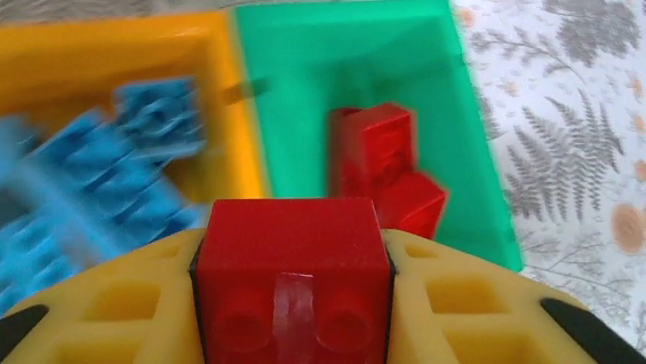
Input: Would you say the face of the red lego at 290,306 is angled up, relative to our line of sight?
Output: no
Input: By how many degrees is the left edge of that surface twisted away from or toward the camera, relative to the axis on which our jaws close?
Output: 3 degrees away
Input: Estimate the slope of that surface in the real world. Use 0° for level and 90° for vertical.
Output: 33 degrees
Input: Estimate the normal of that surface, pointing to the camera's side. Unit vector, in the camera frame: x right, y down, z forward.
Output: [0.03, 0.36, -0.93]
